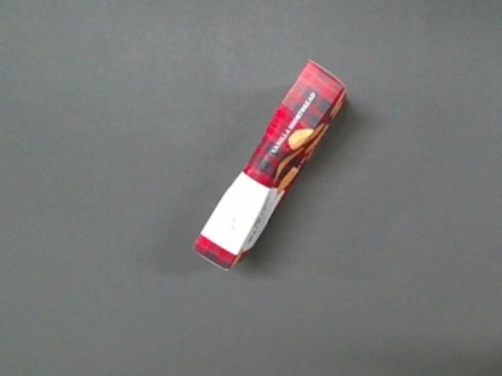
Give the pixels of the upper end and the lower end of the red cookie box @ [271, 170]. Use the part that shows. [332, 75] and [211, 262]
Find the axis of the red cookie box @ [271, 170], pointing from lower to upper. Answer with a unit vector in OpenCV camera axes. x=0.54, y=-0.84, z=-0.09
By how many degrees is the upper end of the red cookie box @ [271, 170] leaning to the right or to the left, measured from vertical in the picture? Right by 33 degrees
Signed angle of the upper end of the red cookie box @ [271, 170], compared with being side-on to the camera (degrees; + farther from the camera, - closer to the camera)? -3
